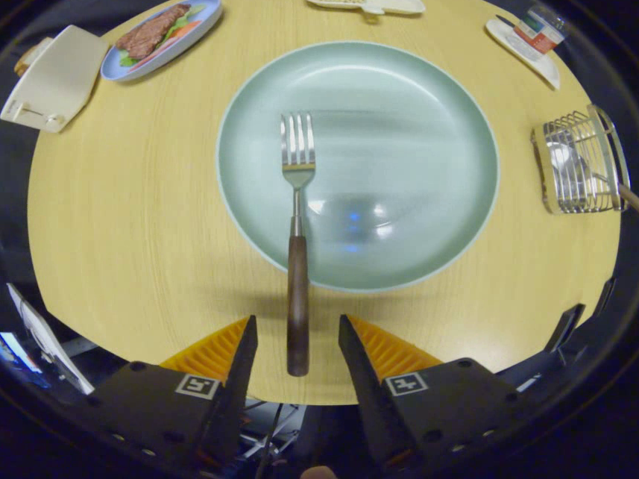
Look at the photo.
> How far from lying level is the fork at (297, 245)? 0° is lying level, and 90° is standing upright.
16°
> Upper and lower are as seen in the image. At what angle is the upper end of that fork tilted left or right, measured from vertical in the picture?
0°
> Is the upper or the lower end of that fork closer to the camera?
lower
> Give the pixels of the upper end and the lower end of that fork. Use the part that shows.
(299, 112) and (297, 376)
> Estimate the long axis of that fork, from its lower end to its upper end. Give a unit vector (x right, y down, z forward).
[-0.02, -0.98, 0.19]
